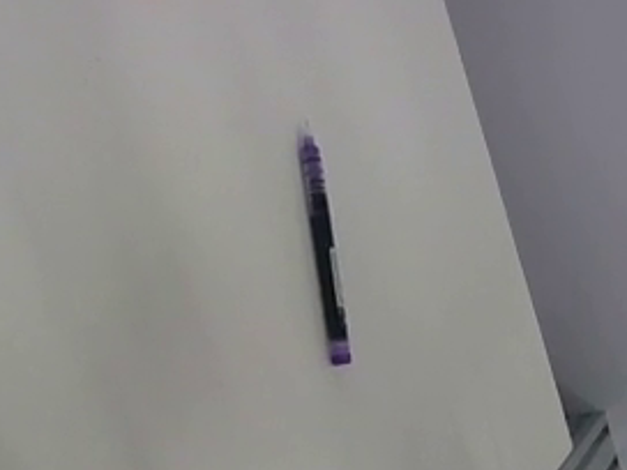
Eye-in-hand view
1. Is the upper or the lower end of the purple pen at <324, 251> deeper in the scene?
Upper.
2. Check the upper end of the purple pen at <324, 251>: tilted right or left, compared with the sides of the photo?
Left.
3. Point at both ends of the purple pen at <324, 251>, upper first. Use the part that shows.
<305, 131> and <341, 365>
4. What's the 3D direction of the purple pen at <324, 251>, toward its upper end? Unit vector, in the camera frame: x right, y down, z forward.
x=-0.16, y=-0.96, z=0.23
